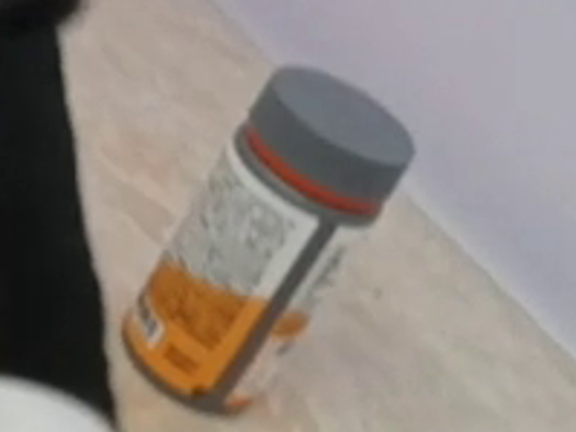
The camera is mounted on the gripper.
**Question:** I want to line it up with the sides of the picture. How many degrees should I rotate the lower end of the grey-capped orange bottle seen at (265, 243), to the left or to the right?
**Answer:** Turn it 30 degrees right

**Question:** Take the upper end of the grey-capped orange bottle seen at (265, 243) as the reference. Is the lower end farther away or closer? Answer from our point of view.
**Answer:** Farther away

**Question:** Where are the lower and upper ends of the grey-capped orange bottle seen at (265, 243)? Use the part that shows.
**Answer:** (176, 396) and (351, 88)

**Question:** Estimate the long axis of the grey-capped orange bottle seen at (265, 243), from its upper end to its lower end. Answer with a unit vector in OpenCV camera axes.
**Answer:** (-0.45, 0.79, 0.42)

